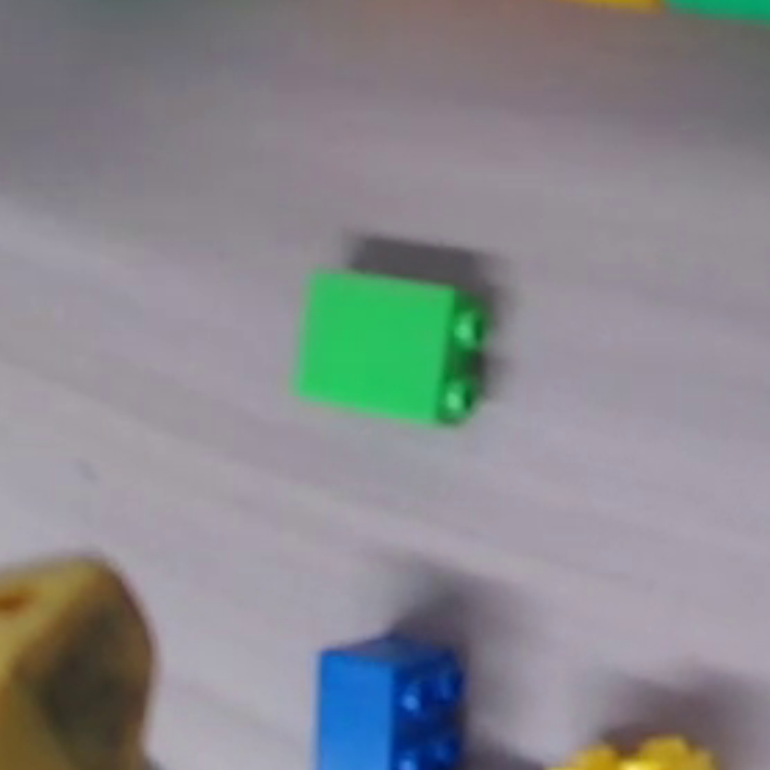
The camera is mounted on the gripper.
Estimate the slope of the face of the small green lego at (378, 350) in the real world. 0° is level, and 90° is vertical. 0°
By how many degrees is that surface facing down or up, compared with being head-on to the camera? 6° up
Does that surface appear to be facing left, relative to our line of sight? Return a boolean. true
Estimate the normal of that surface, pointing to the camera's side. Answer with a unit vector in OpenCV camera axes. (-0.47, -0.06, -0.88)
